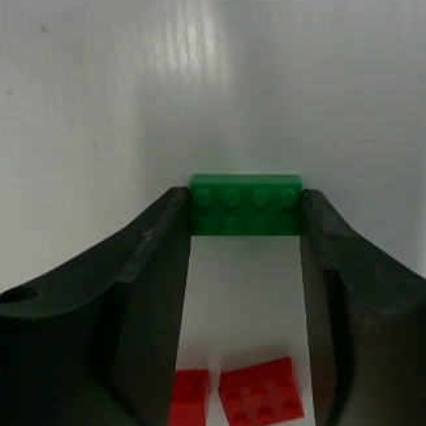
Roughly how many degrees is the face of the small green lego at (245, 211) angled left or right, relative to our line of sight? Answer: 0 deg
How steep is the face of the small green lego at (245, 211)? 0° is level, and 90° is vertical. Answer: 5 deg
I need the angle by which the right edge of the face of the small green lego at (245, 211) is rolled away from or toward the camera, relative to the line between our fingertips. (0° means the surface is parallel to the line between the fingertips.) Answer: 3 deg away
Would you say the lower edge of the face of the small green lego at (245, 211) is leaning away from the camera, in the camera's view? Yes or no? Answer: yes
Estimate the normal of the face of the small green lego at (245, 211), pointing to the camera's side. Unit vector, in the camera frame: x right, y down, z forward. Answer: x=-0.06, y=0.25, z=-0.97
